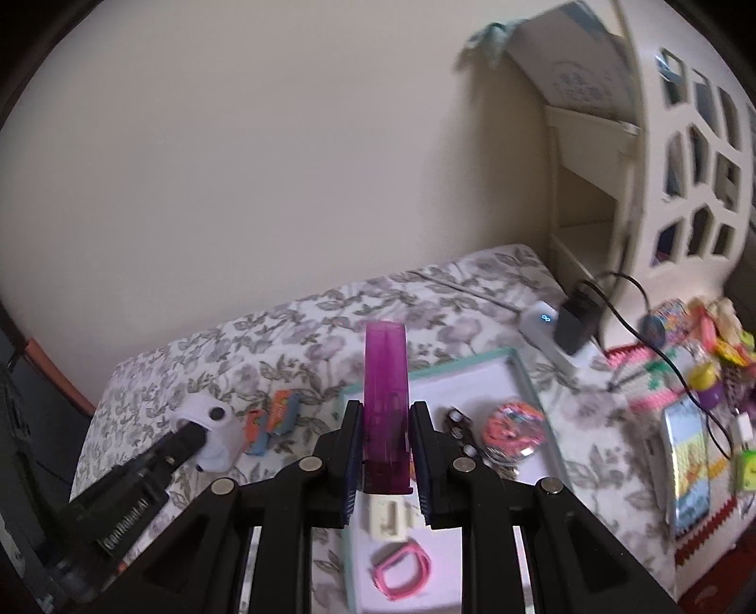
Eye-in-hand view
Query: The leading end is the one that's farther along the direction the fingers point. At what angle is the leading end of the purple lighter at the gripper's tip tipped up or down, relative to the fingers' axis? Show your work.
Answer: Ends: upper 386,321; lower 386,494
Axis, lower to upper (right, down, forward): x=0.01, y=-0.86, z=0.51
Fingers: x=0.02, y=-0.17, z=0.99
Result: 50° up.
